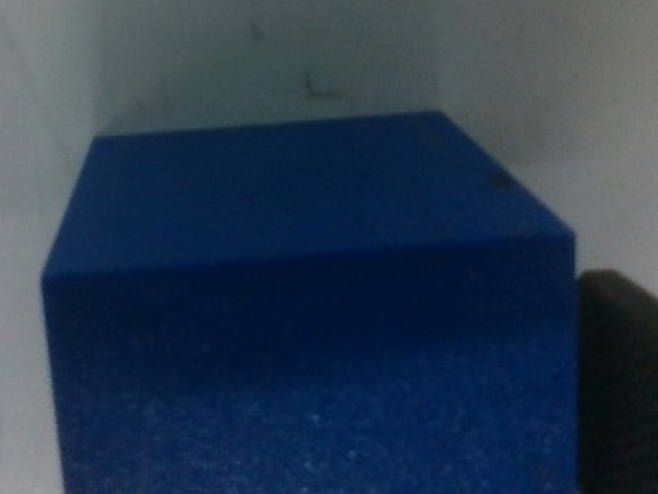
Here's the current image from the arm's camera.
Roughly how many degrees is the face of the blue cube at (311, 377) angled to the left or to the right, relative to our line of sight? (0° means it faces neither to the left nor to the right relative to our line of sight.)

7° to the right

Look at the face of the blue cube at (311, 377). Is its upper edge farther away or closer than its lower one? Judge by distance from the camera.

closer

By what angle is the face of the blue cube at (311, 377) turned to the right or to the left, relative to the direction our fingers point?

4° to the right

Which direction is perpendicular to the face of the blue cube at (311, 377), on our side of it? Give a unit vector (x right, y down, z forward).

x=0.14, y=0.27, z=-0.95

